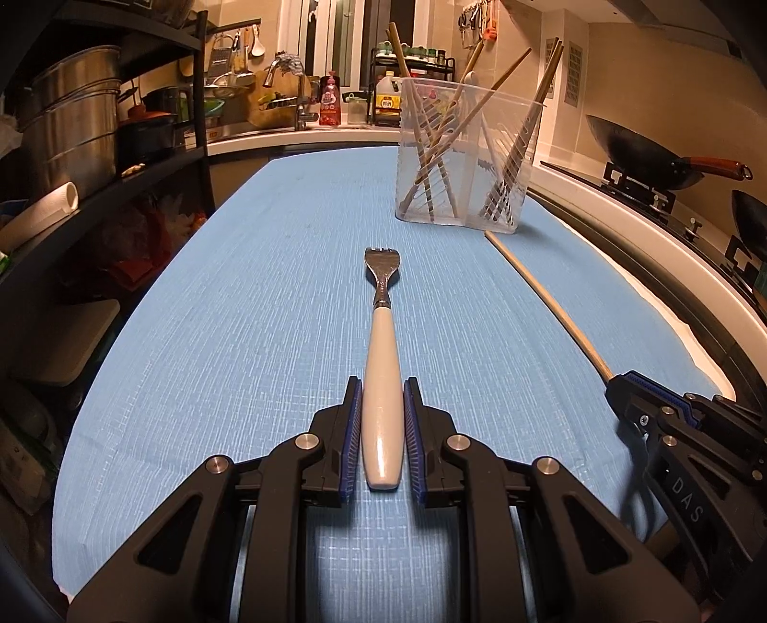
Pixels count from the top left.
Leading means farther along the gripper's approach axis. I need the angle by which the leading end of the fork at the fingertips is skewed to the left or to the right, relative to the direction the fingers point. 0°
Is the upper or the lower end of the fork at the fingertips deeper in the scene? the upper end
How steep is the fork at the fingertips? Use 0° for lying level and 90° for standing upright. 3°
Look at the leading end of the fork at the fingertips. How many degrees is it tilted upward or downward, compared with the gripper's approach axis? 21° upward
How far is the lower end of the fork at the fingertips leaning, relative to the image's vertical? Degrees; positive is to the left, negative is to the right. -1
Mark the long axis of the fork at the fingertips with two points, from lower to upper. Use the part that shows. 384,489 and 381,248
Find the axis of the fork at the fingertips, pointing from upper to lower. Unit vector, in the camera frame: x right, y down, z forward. (0.01, 0.59, -0.81)
